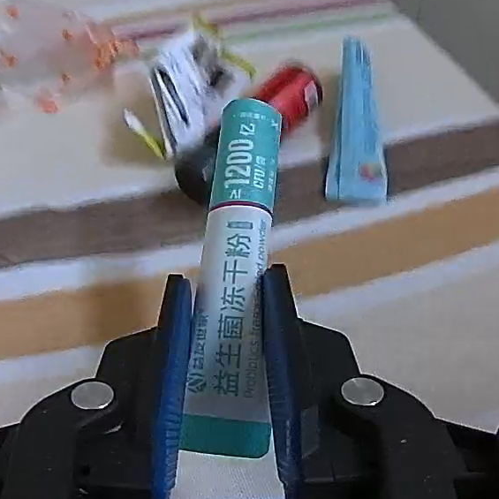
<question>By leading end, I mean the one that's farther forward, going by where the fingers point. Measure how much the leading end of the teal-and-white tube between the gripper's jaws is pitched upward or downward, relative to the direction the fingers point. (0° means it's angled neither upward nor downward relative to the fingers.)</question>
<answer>up by 43°</answer>
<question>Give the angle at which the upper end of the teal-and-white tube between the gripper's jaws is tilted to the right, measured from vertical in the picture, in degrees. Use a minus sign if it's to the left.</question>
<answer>4</answer>
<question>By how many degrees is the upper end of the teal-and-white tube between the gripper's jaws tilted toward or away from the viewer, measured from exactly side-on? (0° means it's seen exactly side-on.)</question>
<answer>away by 22°</answer>
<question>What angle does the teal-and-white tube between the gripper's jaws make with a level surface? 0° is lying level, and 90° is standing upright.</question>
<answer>14°</answer>
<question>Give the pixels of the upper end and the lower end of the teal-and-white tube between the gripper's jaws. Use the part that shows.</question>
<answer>(247, 98) and (219, 456)</answer>
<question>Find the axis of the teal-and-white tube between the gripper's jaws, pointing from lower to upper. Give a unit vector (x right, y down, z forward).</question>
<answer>[0.06, -0.92, 0.38]</answer>
